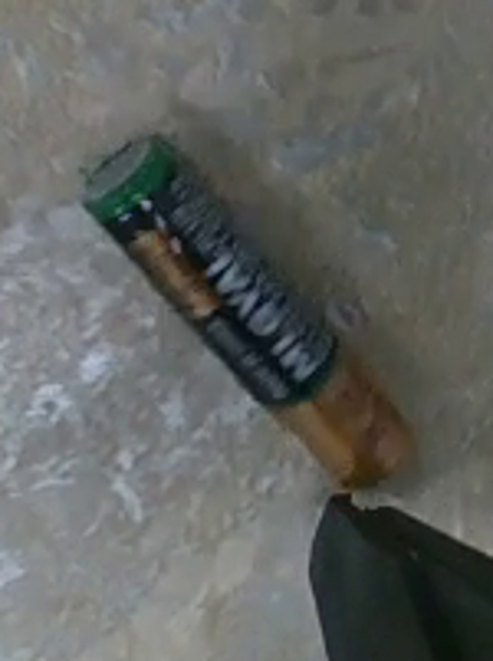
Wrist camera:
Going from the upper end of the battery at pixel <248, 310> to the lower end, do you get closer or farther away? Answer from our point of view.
Farther away.
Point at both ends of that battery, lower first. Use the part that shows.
<393, 475> and <108, 153>
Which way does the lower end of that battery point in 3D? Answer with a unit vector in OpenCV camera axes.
[0.56, 0.64, 0.53]
